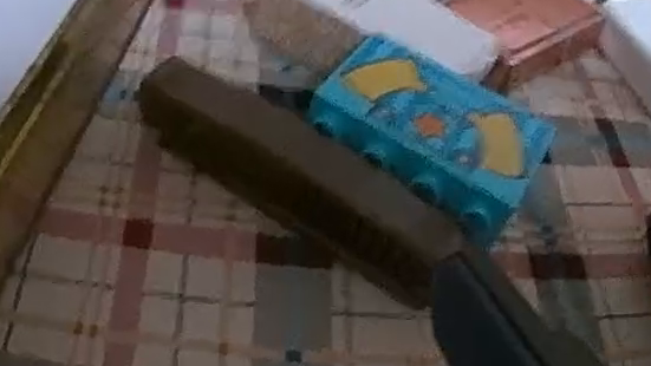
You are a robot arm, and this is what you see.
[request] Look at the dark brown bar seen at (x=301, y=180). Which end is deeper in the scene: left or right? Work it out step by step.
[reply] Ends: right (x=457, y=280); left (x=145, y=79)
Axis, left to right (right, down, forward): (0.82, 0.52, -0.23)
Result: left
